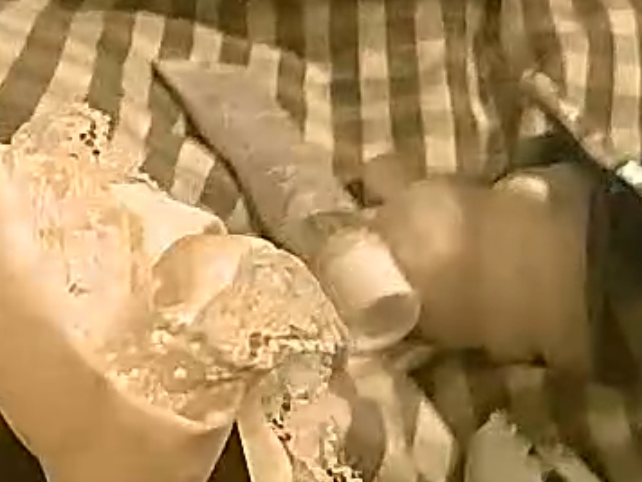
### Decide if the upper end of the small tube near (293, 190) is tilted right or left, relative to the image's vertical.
Left.

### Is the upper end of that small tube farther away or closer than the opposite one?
Farther away.

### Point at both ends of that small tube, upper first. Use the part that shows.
(177, 46) and (407, 335)

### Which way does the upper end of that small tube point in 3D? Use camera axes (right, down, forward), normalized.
(-0.46, -0.59, 0.66)

